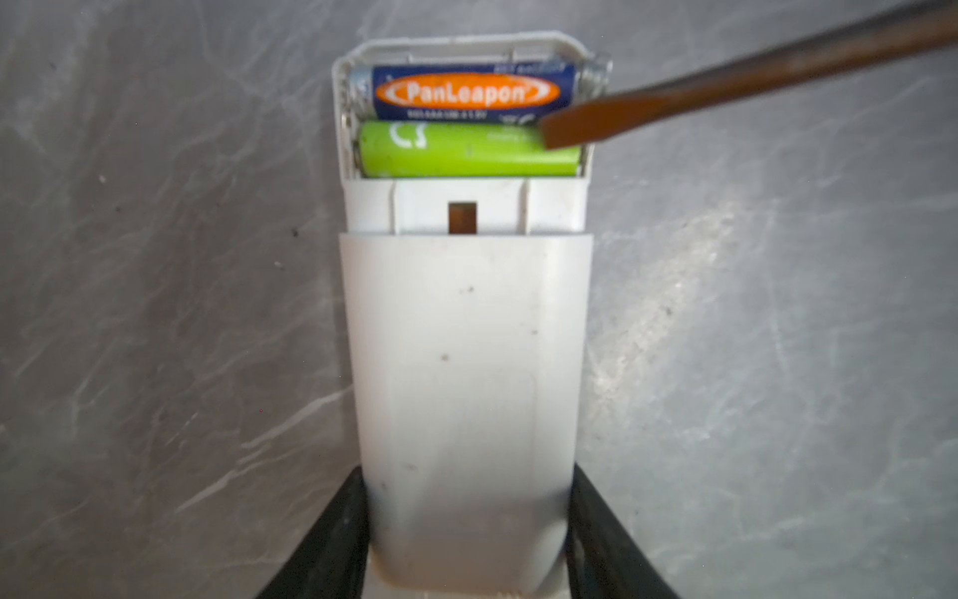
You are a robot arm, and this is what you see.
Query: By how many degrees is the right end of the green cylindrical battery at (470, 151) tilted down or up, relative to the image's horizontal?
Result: down by 2°
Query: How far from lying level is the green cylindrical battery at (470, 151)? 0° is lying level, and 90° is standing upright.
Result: 4°
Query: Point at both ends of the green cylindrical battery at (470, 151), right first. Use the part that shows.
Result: (580, 156) and (358, 148)
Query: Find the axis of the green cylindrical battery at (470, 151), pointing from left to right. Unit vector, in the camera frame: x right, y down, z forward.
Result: (1.00, 0.04, 0.01)
